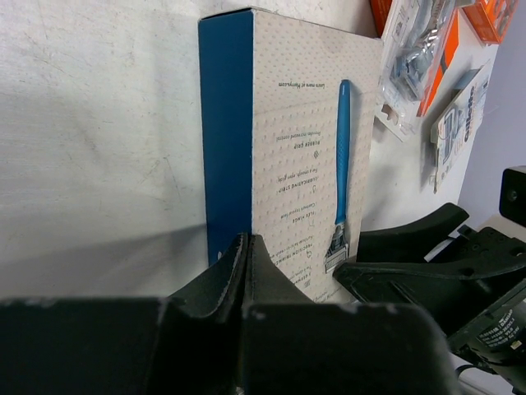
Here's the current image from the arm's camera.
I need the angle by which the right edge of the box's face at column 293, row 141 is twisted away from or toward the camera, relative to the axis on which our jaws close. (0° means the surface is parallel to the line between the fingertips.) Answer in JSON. {"direction": "away", "degrees": 46}
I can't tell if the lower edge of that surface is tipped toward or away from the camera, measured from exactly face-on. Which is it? away
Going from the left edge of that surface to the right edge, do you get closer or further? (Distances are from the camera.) further
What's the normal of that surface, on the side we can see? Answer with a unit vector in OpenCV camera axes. (0.71, 0.23, -0.67)
